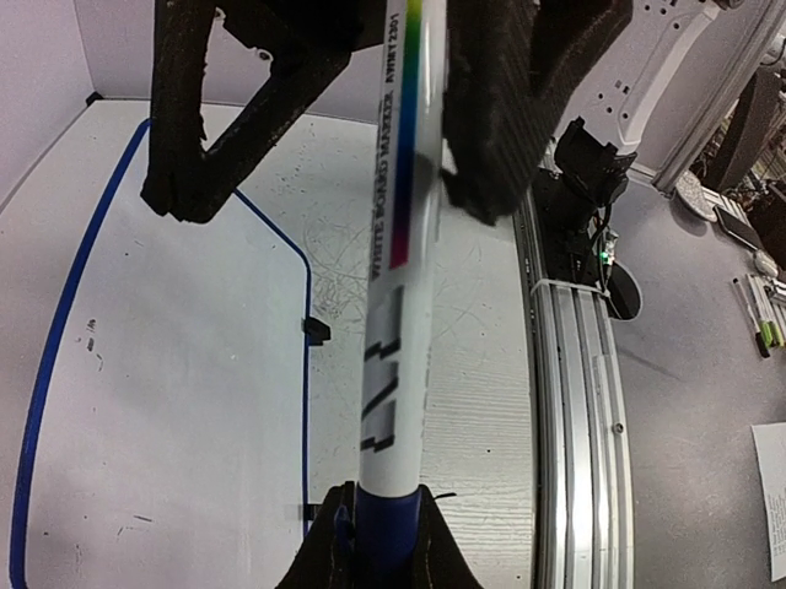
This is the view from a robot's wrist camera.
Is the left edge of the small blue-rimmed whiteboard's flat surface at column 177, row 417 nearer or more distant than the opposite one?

Nearer.

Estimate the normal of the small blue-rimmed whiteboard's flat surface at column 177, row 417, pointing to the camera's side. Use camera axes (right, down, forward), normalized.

(0.92, -0.27, -0.30)

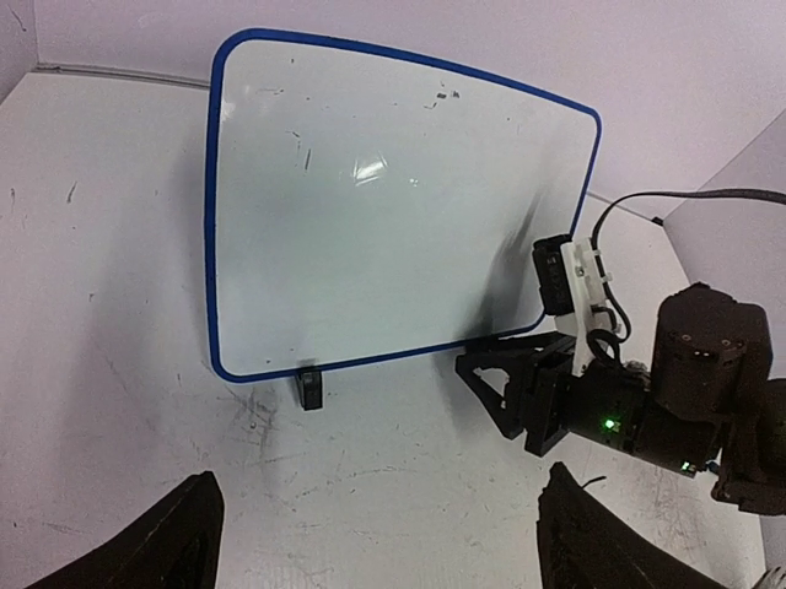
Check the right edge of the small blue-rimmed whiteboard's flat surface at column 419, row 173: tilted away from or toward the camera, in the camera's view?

Away.

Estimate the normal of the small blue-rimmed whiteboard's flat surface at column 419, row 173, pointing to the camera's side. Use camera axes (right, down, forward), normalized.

(0.47, 0.52, -0.72)

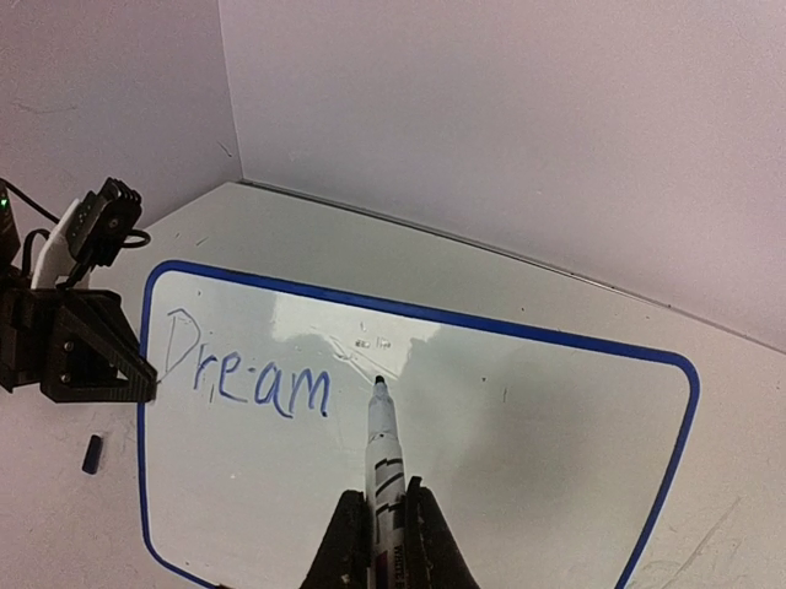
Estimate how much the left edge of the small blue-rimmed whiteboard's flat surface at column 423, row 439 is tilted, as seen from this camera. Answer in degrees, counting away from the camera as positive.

6

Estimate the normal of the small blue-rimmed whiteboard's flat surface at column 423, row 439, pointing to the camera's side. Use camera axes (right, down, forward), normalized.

(-0.17, 0.06, -0.98)

